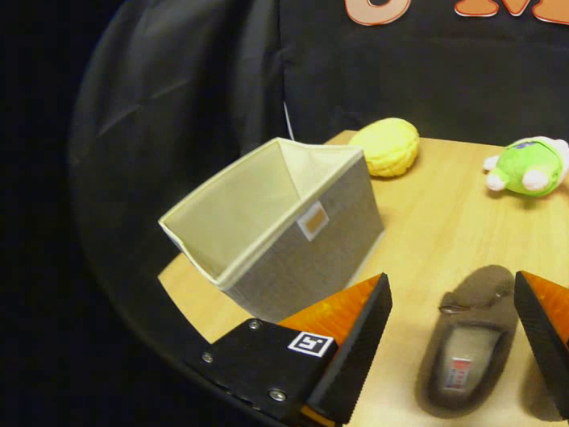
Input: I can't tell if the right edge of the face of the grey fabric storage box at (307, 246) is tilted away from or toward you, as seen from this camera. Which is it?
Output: Away from me
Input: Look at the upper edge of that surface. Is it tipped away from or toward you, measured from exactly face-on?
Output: Toward me
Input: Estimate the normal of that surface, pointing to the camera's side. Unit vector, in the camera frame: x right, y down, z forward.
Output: x=0.64, y=0.26, z=-0.73
